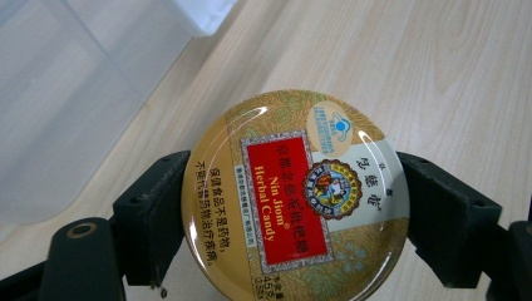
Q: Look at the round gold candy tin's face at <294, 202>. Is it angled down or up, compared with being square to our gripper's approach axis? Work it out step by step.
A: Normal (right, down, forward): [-0.01, -0.18, -0.98]
Fingers: [0.00, -0.30, 0.95]
Result: up
